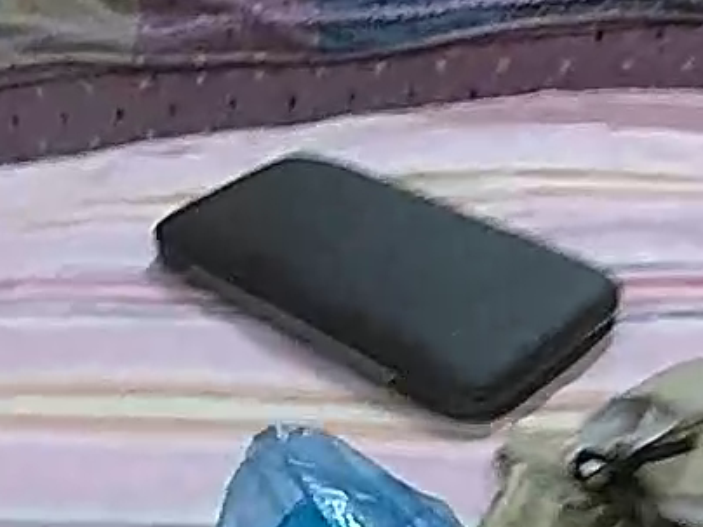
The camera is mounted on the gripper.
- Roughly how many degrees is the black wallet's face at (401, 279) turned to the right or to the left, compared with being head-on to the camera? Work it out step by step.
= Normal (right, down, forward): (-0.08, -0.82, -0.56)
Result: 5° to the left
